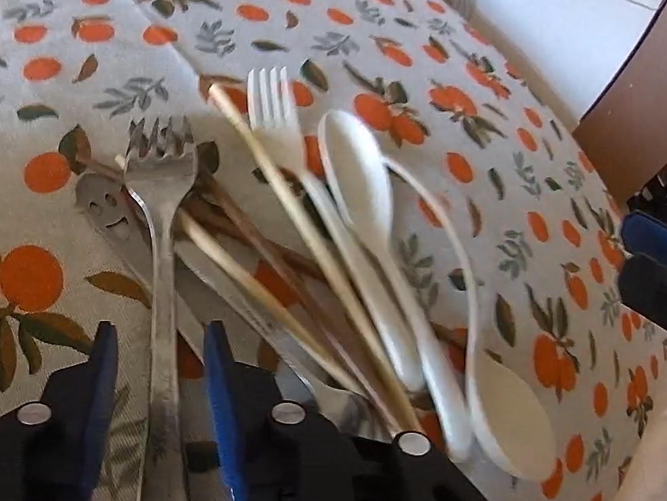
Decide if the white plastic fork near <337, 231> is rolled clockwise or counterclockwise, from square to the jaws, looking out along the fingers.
counterclockwise
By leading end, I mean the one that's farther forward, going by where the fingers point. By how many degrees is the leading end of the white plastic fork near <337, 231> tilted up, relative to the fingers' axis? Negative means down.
44
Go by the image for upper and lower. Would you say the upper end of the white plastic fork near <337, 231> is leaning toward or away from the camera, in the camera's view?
away
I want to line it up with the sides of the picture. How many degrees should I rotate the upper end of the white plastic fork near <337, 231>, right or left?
turn it 28 degrees right
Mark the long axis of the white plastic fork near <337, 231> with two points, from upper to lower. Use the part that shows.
<244, 75> and <411, 395>
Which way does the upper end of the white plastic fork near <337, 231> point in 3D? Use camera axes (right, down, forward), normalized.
x=-0.44, y=-0.85, z=0.29
